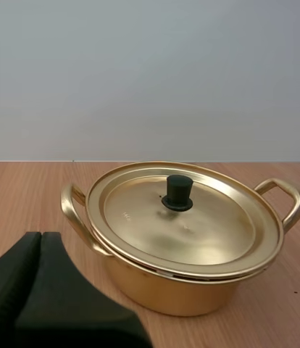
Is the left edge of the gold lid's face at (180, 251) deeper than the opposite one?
Nope
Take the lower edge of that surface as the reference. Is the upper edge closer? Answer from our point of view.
Nope
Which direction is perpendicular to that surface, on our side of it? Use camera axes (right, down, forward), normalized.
x=0.10, y=-0.87, z=-0.48
